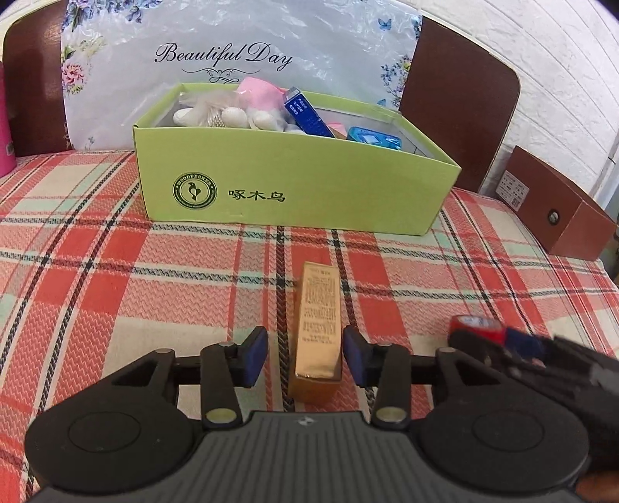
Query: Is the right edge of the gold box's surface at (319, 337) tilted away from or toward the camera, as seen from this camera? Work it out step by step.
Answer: Normal (right, down, forward): [0.13, -0.70, -0.70]
Result: Away
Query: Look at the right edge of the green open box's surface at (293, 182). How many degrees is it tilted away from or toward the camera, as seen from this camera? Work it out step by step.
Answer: Normal (right, down, forward): [0.14, 0.71, -0.69]
Result: 7° away
